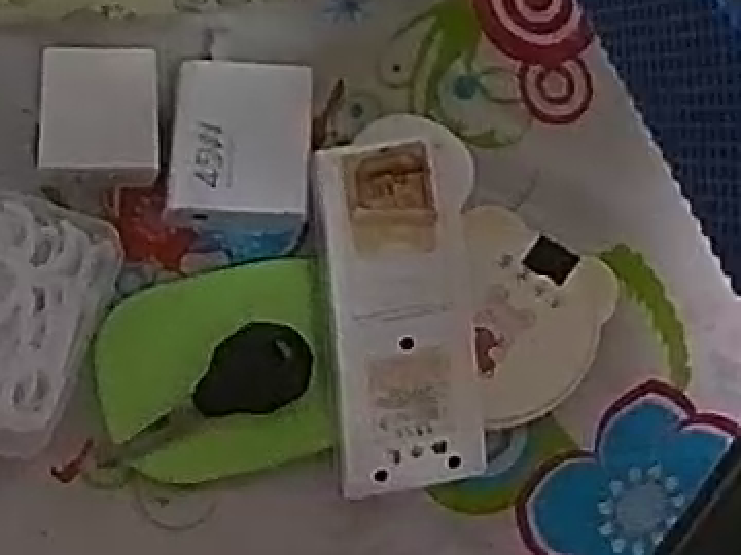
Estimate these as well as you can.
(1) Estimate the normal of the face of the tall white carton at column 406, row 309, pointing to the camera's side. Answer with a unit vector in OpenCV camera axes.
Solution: x=0.22, y=-0.03, z=-0.98
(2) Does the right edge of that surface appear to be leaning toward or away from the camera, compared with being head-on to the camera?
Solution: away
